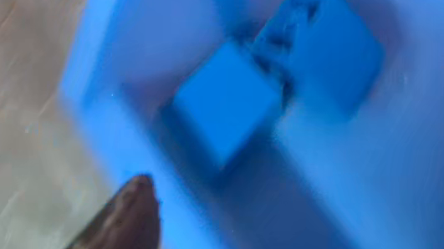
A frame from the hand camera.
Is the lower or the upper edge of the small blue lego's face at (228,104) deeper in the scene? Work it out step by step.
Normal (right, down, forward): (-0.11, -0.19, -0.97)
Result: Upper.
